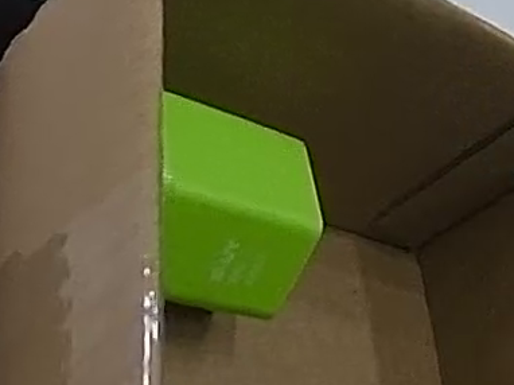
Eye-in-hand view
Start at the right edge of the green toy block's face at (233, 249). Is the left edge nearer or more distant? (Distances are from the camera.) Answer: nearer
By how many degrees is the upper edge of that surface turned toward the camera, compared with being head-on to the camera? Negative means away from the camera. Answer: 47
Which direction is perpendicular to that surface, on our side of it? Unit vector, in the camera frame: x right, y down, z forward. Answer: x=0.18, y=0.68, z=-0.71
